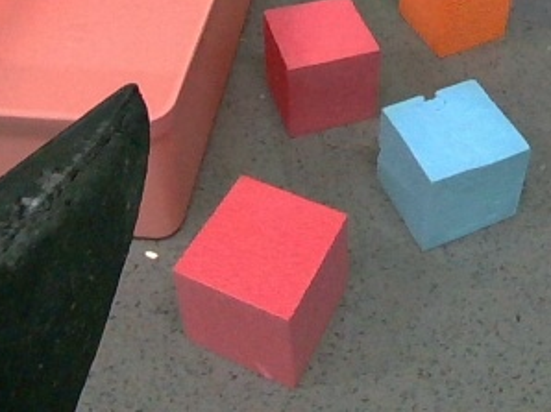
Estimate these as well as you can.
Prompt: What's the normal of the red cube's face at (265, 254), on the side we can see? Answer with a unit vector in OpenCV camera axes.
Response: x=-0.05, y=-0.61, z=-0.79

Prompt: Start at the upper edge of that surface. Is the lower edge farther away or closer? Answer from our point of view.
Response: closer

